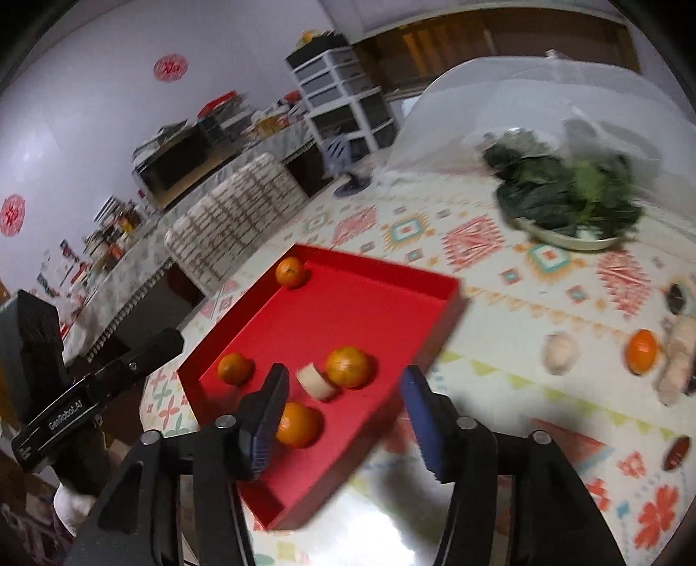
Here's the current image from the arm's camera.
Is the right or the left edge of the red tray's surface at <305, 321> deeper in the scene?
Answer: Left.
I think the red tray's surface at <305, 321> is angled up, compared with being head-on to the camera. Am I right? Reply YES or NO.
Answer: YES
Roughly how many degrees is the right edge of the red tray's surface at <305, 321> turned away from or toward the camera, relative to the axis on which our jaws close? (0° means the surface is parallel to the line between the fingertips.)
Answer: Toward by 23°.
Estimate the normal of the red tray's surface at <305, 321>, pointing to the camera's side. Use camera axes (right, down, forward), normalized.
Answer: x=-0.38, y=-0.69, z=-0.62
